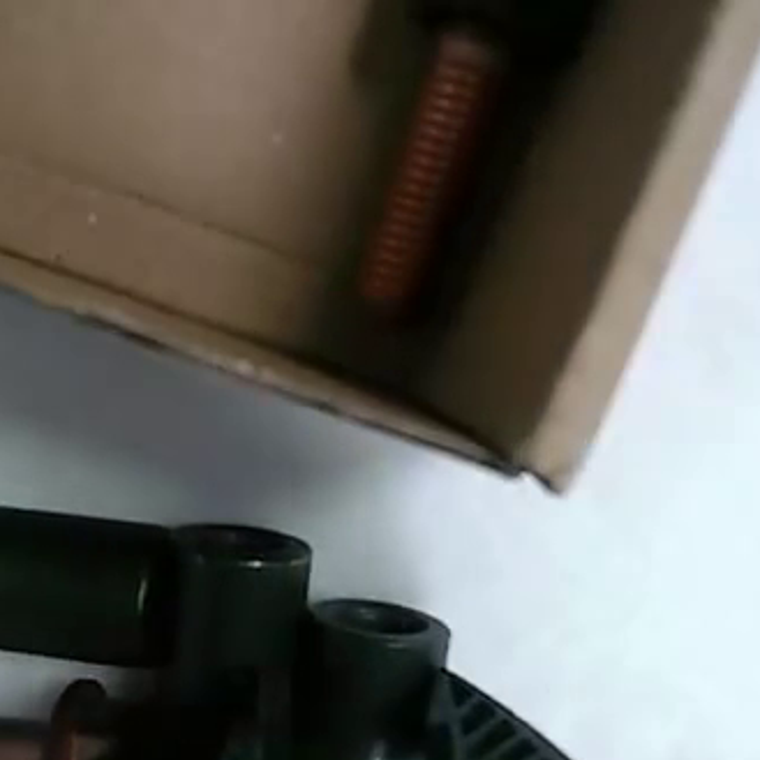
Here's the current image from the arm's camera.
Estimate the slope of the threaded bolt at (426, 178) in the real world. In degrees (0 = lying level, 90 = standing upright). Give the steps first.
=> Ends: upper (481, 32); lower (377, 311)
Axis, lower to upper (right, down, forward): (0.36, -0.92, -0.15)
Up: (-0.04, 0.02, -1.00)
Result: 7 deg
